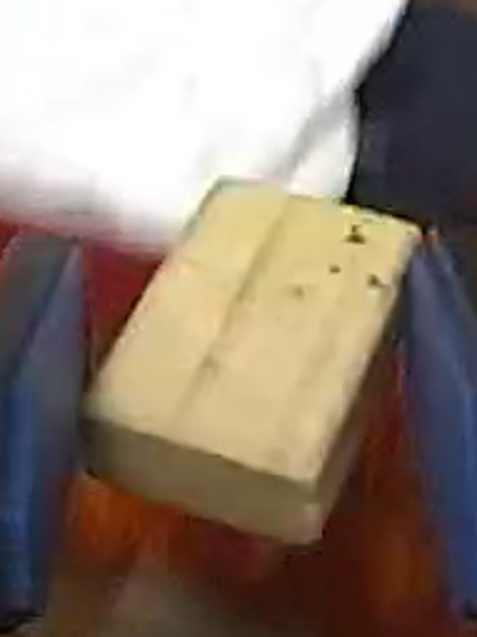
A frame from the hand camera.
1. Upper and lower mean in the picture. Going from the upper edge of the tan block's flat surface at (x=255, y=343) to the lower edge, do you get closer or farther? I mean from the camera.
closer
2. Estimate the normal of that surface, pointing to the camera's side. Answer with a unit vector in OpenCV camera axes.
[0.04, -0.63, -0.77]
